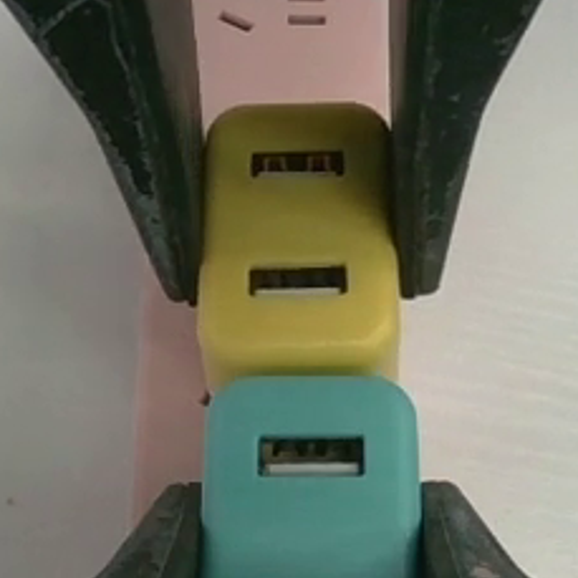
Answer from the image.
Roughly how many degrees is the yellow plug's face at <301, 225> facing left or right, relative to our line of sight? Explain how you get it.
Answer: Normal (right, down, forward): (-0.05, -0.46, -0.89)
Result: Left by 3°
